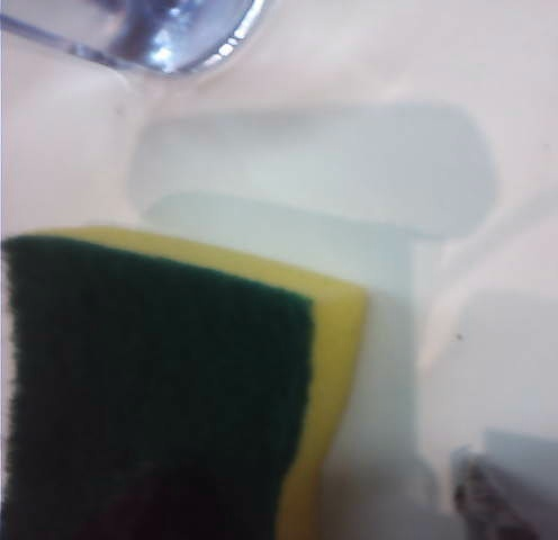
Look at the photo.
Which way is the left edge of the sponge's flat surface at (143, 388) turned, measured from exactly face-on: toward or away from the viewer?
Away

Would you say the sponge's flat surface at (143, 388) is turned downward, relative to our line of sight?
Yep

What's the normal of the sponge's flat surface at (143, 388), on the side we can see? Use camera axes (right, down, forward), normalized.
[-0.49, 0.08, -0.87]

